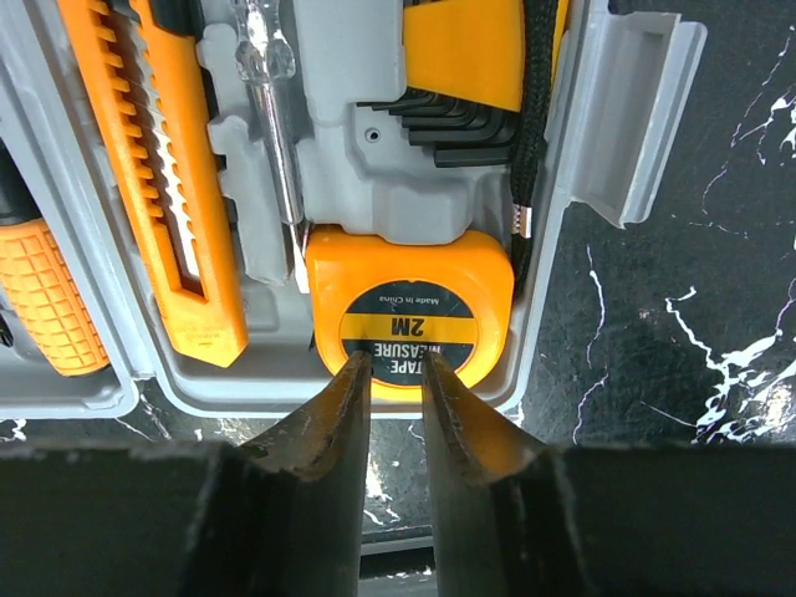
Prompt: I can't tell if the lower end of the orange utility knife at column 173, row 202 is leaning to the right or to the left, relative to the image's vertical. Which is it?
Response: to the right

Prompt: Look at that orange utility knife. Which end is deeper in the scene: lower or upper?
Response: the lower end

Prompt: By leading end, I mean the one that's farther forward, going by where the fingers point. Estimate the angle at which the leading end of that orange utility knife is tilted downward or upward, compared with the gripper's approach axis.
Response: upward by 68 deg

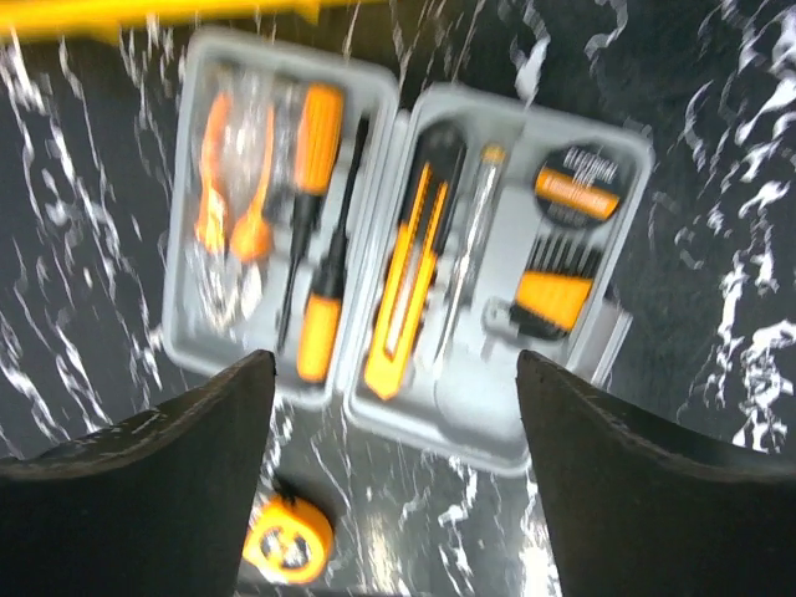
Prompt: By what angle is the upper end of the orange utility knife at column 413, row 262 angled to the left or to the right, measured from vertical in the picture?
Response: to the right by 15 deg

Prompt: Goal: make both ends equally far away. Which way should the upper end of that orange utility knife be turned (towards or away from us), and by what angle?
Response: turn it away from us by 14 deg

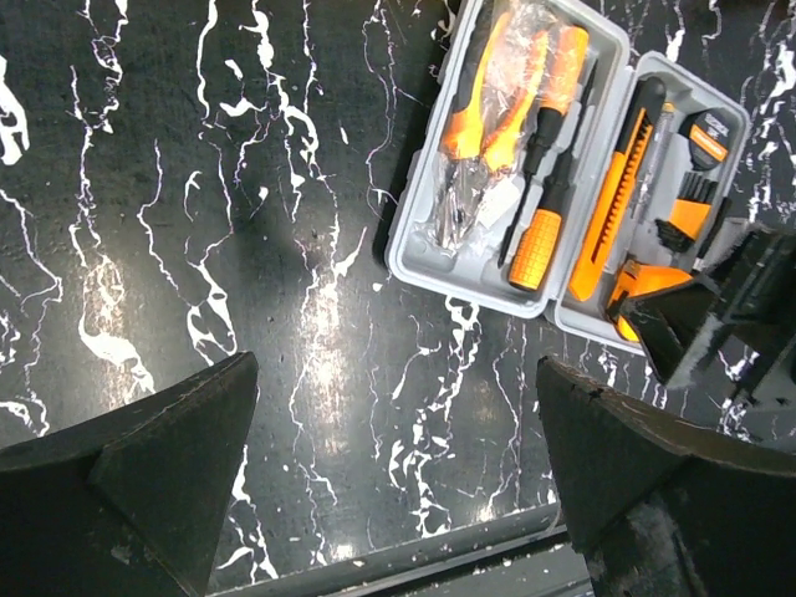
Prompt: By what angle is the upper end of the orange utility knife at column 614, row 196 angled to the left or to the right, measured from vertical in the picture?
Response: to the right by 19 deg

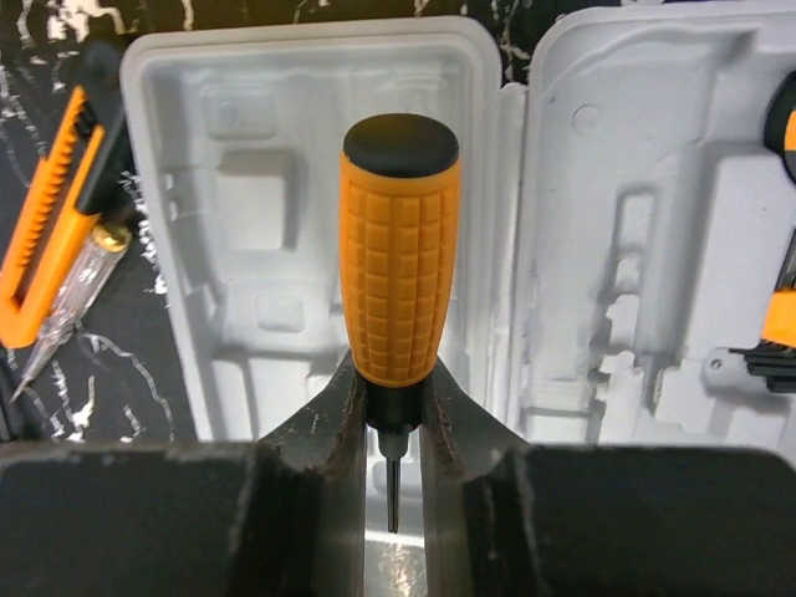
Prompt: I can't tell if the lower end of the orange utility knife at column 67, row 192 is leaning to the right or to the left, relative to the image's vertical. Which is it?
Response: to the left

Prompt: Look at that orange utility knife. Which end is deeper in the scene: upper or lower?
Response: the lower end

